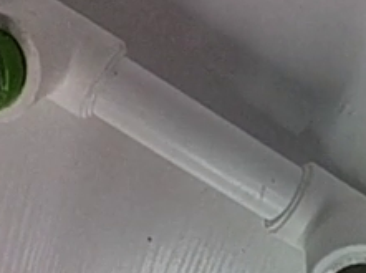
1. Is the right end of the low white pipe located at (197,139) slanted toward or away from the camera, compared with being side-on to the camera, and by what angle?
away by 4 deg
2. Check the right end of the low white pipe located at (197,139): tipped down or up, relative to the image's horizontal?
down
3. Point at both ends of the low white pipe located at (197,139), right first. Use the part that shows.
(292,198) and (102,79)
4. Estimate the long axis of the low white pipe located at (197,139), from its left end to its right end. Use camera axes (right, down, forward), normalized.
[0.85, 0.52, 0.05]
